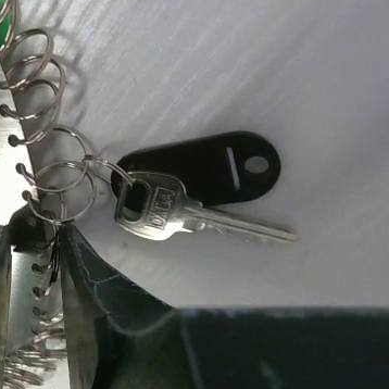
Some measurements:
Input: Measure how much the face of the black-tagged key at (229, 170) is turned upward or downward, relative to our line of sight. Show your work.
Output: Normal (right, down, forward): (-0.08, 0.34, -0.94)
Result: down by 17°
